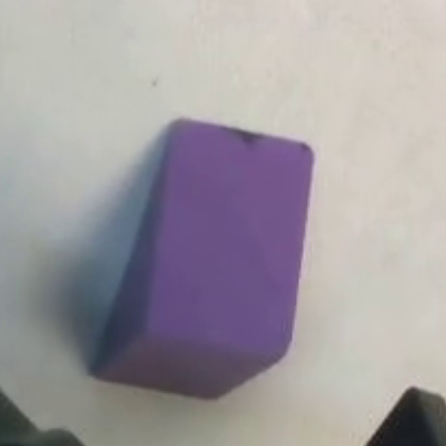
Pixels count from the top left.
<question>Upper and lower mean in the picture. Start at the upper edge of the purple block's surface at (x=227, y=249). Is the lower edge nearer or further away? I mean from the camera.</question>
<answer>Nearer.</answer>
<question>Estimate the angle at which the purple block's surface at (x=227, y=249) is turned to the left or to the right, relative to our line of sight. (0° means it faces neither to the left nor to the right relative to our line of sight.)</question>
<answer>To the right by 18 deg.</answer>
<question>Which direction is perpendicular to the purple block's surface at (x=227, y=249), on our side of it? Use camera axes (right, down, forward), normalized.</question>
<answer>(0.30, -0.21, -0.93)</answer>
